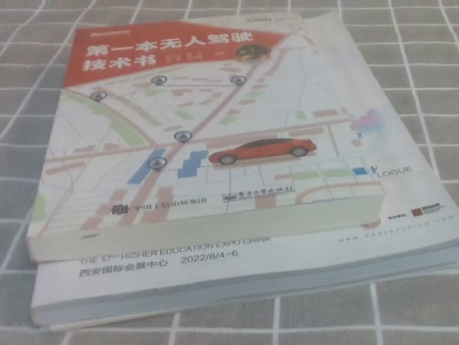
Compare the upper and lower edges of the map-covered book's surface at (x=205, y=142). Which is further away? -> the upper edge
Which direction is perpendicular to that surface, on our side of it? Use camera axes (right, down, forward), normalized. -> [-0.08, -0.81, -0.58]
